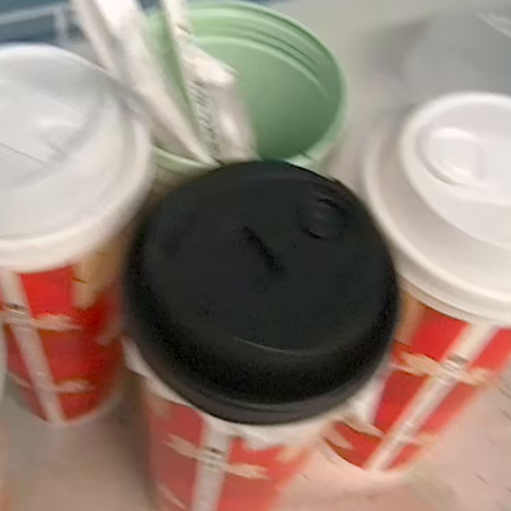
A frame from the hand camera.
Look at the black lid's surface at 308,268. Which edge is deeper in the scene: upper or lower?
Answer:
upper
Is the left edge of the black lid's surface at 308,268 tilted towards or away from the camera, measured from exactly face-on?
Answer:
towards
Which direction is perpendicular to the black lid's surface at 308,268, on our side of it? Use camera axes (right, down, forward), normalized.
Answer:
[0.18, -0.63, -0.75]
